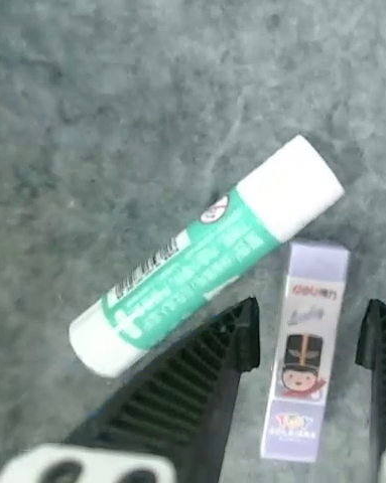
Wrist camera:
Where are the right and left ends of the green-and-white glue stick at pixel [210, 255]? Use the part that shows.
[324, 161] and [82, 361]
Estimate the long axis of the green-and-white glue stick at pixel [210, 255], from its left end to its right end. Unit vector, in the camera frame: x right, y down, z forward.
[0.75, -0.64, -0.20]
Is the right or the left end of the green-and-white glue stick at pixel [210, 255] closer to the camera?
the right end
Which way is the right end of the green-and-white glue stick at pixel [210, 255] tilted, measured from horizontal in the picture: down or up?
up
